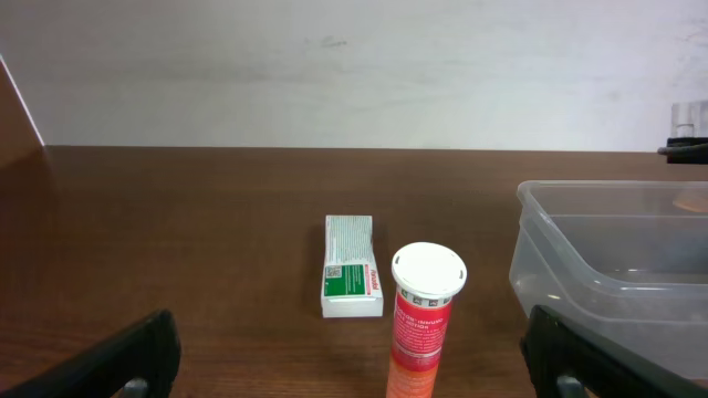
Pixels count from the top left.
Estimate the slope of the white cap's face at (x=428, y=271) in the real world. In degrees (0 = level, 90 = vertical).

7°.

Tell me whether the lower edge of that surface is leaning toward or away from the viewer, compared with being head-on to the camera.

Toward the viewer.

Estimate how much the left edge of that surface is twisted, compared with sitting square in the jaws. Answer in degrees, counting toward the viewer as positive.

0

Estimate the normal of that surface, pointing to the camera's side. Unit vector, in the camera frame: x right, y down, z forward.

x=0.02, y=-0.79, z=-0.62

